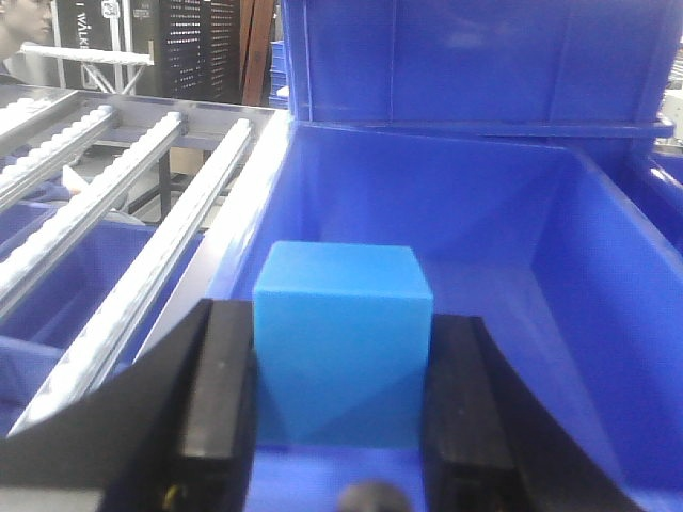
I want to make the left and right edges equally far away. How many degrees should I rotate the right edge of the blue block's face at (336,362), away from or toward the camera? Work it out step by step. Normal (right, down, forward): (0.00, 0.40, -0.92)
Result: 0 degrees
